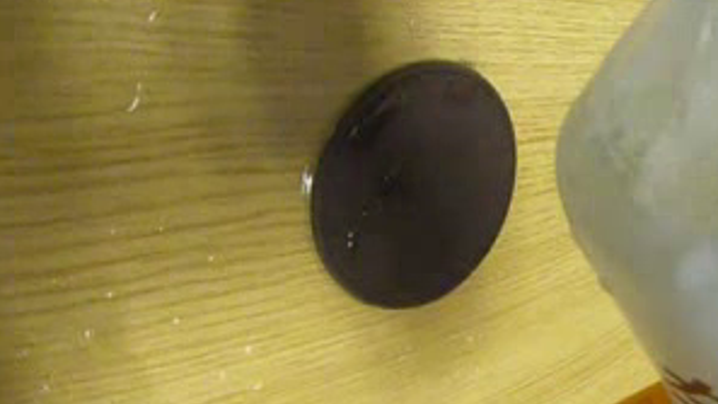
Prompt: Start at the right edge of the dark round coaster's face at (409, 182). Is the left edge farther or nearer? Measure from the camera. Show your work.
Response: Normal (right, down, forward): x=0.65, y=0.30, z=-0.70
Result: Nearer.

